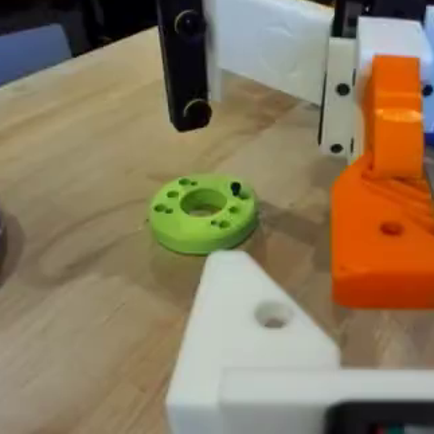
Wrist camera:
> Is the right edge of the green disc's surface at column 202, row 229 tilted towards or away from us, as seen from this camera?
Towards.
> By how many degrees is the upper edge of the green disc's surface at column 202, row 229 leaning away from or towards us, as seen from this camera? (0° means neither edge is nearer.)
47 deg away.
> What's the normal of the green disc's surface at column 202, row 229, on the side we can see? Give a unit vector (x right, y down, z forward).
[-0.09, -0.75, -0.66]
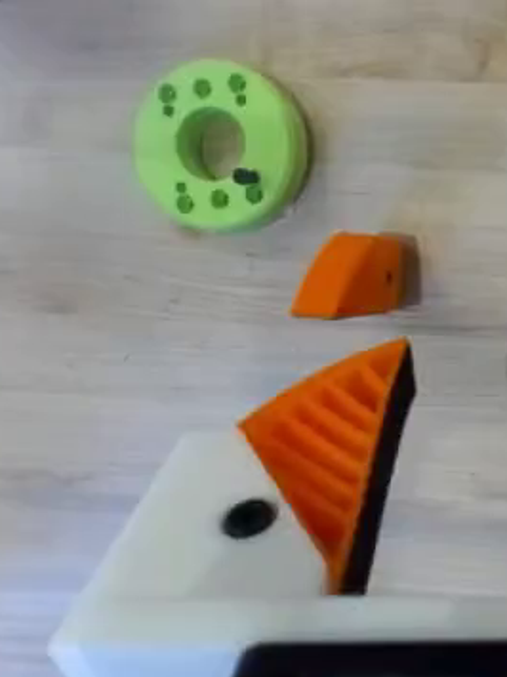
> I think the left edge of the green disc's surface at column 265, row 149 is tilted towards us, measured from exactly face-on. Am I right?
No.
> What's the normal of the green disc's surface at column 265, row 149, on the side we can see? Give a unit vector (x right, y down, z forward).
[-0.48, 0.09, -0.87]
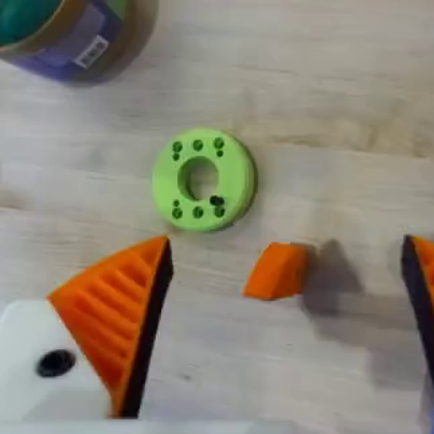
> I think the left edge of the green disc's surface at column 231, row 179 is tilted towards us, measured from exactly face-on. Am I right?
No.
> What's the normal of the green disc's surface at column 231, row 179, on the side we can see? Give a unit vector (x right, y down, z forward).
[-0.39, -0.11, -0.92]
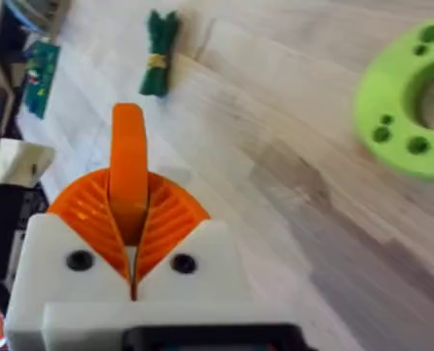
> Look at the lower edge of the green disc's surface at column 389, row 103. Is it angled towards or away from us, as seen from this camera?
Towards.
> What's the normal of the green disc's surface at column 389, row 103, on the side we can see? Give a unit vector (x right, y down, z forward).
[-0.70, -0.12, -0.71]
